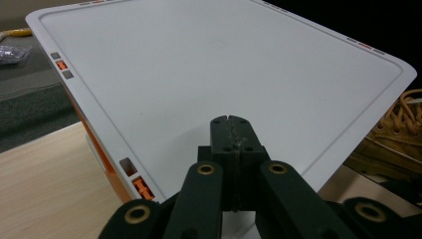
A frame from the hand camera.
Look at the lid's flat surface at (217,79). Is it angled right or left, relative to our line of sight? Right
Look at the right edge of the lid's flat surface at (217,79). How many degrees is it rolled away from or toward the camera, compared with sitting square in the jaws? 6° away
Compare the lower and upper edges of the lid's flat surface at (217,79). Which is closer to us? Lower
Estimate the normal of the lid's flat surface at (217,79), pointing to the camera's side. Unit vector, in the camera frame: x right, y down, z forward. (0.10, -0.69, -0.72)
